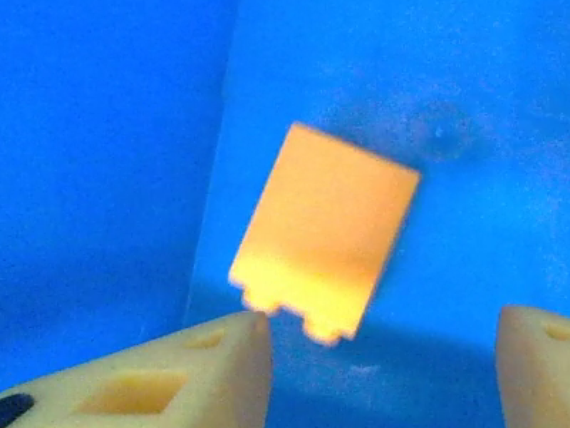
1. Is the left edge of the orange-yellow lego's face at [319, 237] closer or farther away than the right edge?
Farther away
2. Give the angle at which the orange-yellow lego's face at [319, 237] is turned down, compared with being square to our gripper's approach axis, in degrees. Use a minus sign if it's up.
-29
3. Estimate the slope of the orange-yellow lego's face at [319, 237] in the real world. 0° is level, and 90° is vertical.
3°
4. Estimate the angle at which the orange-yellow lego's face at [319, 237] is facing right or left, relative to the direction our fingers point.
4° left
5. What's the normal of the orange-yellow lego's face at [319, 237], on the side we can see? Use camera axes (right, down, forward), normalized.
x=-0.23, y=0.08, z=-0.97
